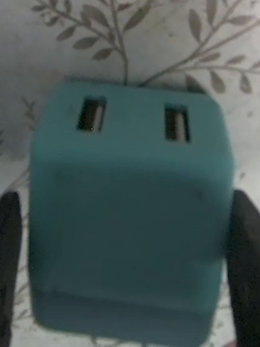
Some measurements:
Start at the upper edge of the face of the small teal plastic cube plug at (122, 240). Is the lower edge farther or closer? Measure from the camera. farther
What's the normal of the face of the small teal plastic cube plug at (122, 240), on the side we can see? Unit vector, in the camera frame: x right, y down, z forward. x=-0.04, y=0.56, z=-0.83
